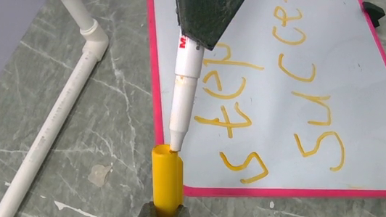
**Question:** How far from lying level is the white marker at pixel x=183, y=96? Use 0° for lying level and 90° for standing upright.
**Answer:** 43°.

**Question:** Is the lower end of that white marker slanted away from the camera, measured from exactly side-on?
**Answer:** Yes.

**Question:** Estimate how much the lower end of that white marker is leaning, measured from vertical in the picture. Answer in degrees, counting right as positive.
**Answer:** -9

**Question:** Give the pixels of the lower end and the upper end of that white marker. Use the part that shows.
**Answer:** x=175, y=151 and x=192, y=36

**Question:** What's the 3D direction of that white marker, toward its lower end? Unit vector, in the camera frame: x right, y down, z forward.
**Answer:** x=-0.16, y=0.95, z=0.26

